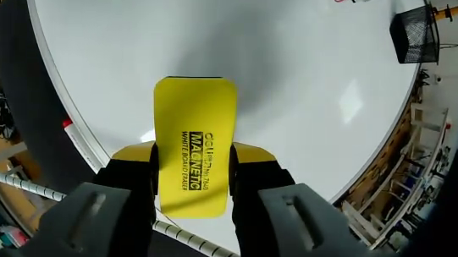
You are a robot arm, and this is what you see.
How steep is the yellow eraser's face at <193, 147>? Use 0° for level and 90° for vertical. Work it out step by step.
Normal (right, down, forward): [0.18, 0.31, -0.93]
Up: [0.16, 0.32, -0.93]
Result: 1°
